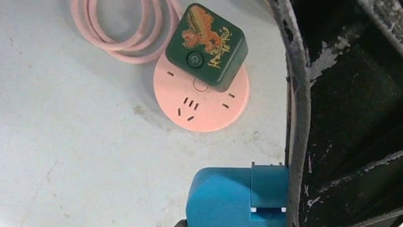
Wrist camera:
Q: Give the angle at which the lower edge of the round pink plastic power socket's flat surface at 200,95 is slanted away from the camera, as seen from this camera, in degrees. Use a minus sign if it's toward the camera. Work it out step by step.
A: Normal (right, down, forward): x=-0.17, y=-0.02, z=-0.98
Result: -4
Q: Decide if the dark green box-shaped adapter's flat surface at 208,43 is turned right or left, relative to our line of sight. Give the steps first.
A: Normal (right, down, forward): x=-0.19, y=-0.05, z=-0.98
Result: Left.
